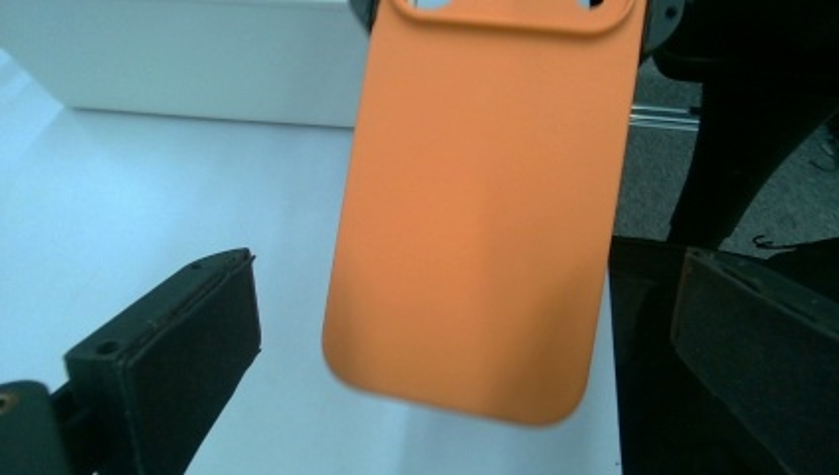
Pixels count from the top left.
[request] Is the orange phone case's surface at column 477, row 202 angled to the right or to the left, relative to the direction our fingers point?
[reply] left
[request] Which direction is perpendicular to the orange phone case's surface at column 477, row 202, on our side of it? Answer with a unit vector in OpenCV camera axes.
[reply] x=-0.14, y=-0.04, z=-0.99
